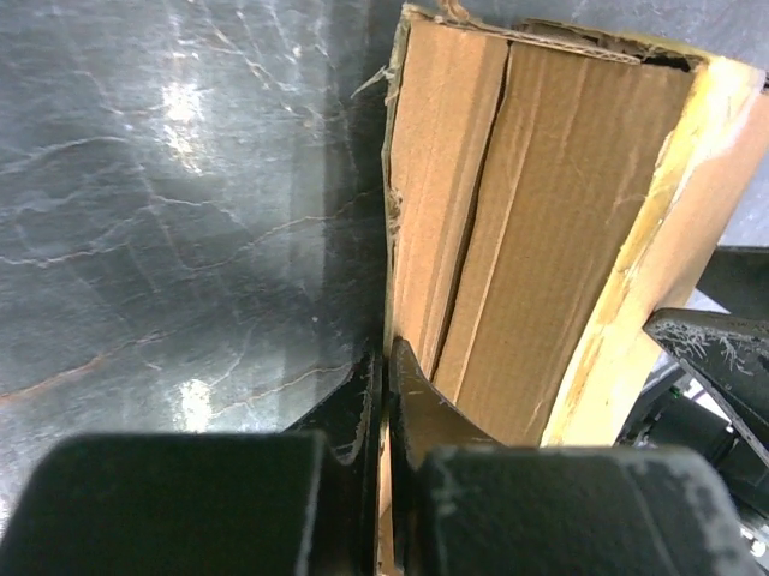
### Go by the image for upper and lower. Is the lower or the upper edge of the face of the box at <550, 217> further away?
the lower edge

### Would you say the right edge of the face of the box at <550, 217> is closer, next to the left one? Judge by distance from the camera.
yes

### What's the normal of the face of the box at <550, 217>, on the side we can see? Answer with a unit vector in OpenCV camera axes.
[-0.69, 0.24, -0.68]

